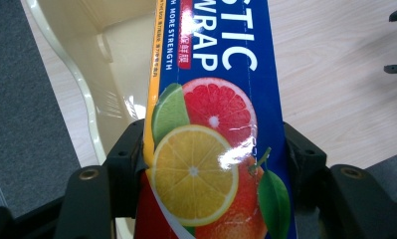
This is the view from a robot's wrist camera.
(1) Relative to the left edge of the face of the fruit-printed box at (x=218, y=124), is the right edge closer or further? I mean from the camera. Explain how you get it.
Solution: Normal (right, down, forward): [0.07, -0.30, -0.95]
Result: further
